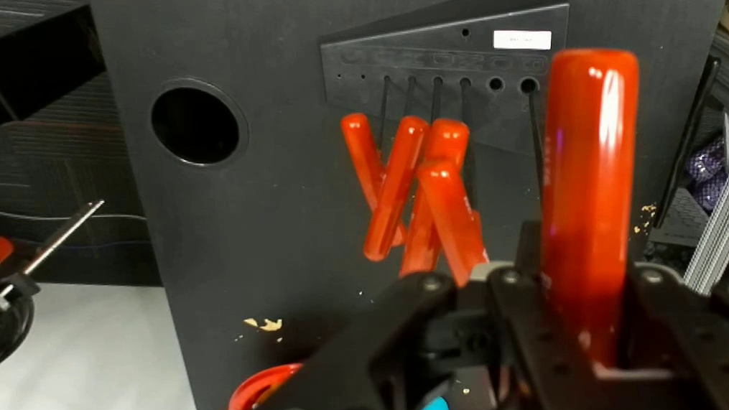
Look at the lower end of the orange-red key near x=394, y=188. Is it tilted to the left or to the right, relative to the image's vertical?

Left

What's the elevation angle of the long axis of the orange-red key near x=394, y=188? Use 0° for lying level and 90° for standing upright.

0 degrees

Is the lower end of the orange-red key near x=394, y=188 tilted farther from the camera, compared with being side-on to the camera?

Yes

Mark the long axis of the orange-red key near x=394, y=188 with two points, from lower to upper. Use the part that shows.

x=374, y=260 and x=415, y=116

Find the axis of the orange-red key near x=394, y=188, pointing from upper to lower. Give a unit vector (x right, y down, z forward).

x=-0.20, y=0.82, z=0.54

